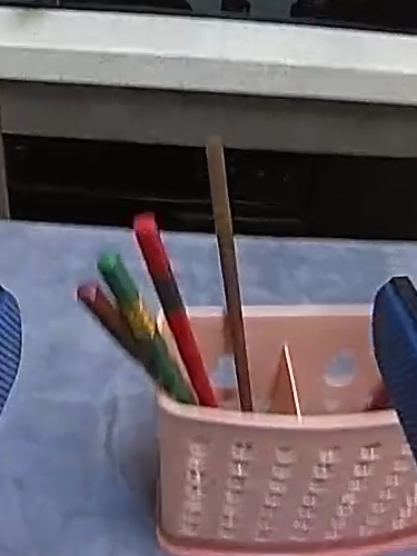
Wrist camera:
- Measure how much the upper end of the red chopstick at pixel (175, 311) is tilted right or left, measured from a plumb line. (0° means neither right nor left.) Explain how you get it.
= Ends: upper (140, 213); lower (210, 408)
Axis, lower to upper (right, down, forward): [-0.21, -0.71, -0.68]
Up: [0.06, -0.72, -0.69]
Result: Left by 16 degrees
